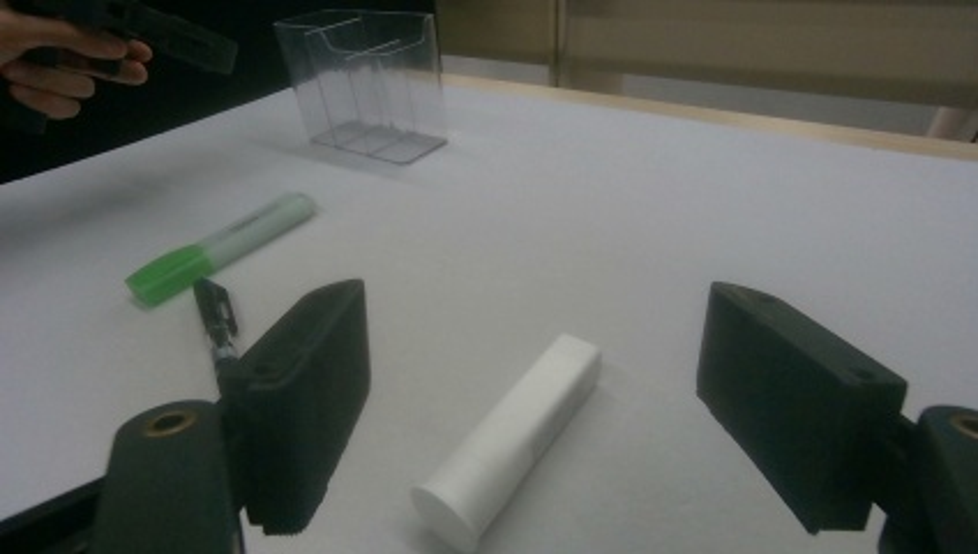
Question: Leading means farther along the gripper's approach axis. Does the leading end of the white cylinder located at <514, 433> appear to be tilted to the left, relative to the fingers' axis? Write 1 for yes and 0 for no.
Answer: 0

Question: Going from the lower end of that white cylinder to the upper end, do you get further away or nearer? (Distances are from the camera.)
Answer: further away

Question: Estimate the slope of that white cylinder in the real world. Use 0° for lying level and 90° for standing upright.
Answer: 3°

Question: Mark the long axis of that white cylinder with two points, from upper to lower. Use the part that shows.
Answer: <591, 342> and <430, 532>

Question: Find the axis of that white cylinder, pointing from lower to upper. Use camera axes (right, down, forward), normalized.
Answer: [0.60, -0.47, 0.65]

